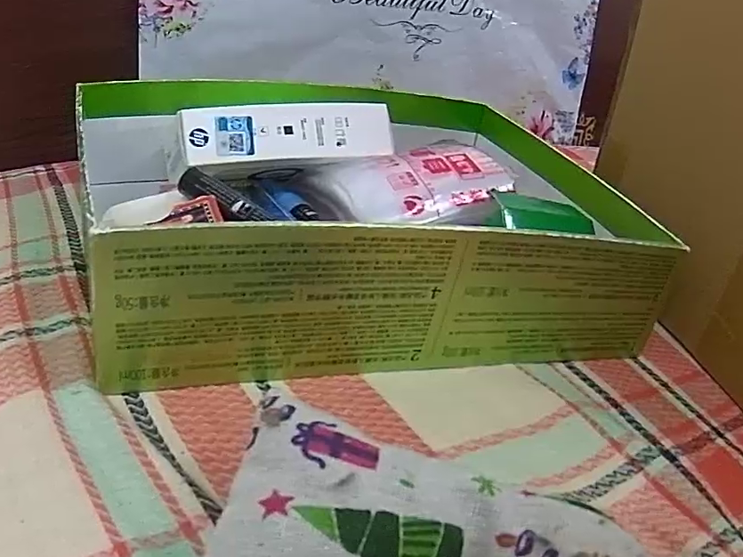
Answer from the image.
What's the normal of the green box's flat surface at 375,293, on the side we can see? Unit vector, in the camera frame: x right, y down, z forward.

(0.37, 0.52, -0.77)

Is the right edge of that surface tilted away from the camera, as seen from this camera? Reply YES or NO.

YES

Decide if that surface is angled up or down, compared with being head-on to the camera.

Down

